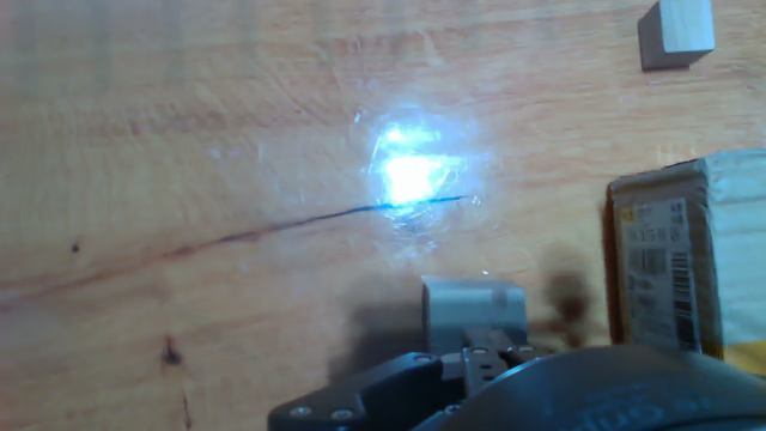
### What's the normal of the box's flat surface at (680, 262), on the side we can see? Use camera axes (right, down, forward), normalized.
x=-1.00, y=0.07, z=0.04

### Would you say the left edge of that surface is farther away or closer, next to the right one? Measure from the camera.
farther away

